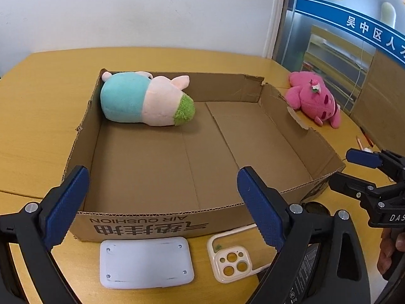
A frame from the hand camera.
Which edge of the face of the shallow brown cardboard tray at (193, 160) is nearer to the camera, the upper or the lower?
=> lower
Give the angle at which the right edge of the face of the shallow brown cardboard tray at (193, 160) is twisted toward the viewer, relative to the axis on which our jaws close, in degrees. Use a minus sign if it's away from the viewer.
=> -4
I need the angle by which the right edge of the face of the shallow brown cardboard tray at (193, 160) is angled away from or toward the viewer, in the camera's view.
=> away by 14 degrees
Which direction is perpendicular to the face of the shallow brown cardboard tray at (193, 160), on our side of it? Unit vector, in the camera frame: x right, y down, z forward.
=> [0.21, -0.68, -0.70]
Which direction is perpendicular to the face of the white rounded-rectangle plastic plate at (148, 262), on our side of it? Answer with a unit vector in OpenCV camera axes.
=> [0.20, -0.70, -0.69]
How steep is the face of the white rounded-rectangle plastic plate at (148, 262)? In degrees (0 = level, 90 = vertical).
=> 1 degree
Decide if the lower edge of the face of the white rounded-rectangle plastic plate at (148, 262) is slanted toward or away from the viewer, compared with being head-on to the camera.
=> toward
